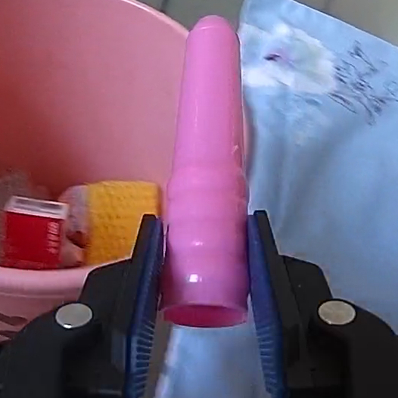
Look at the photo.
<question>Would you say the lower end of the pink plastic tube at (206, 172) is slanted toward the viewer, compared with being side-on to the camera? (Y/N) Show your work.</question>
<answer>Ends: lower (198, 328); upper (213, 16)
Axis, upper to lower (right, down, forward): x=-0.05, y=0.85, z=-0.53
Result: Y</answer>
